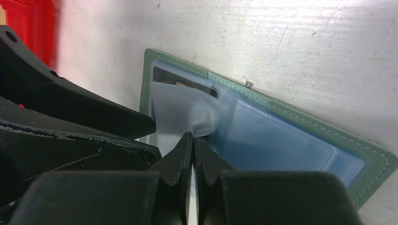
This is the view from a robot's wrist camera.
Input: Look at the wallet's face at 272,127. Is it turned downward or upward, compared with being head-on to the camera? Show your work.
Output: Normal (right, down, forward): [-0.60, 0.20, -0.78]
Result: Down.
